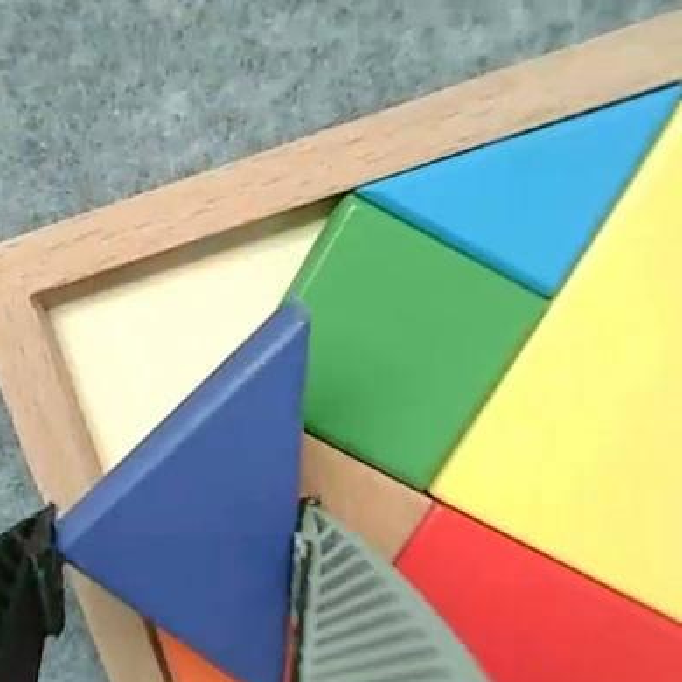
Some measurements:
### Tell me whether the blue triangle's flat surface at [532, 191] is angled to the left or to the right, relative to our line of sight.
to the right

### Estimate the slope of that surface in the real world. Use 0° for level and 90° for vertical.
3°

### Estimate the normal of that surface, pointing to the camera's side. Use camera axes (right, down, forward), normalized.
[0.17, 0.08, -0.98]

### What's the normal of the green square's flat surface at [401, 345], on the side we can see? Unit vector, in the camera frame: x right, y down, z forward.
[0.16, 0.12, -0.98]

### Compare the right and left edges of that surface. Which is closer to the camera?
the left edge

